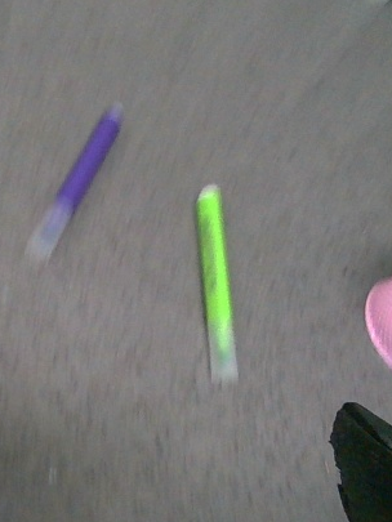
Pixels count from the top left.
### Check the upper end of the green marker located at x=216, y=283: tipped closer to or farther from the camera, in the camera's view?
Farther from the camera

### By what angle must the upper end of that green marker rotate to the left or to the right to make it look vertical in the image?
Turn it to the right by 5°

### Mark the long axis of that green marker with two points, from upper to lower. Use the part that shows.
x=207, y=186 and x=224, y=381

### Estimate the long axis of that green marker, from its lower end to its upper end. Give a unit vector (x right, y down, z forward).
x=-0.07, y=-0.90, z=0.44

